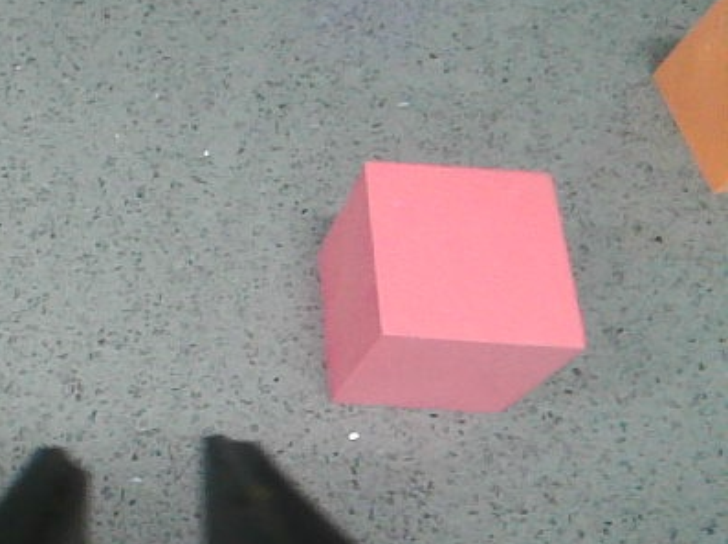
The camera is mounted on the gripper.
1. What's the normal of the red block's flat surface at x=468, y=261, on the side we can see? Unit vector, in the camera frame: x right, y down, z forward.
(0.28, -0.45, -0.84)
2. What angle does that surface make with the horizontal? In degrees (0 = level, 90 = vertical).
1°
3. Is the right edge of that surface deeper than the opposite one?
yes
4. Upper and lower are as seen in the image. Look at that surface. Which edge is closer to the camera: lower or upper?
lower
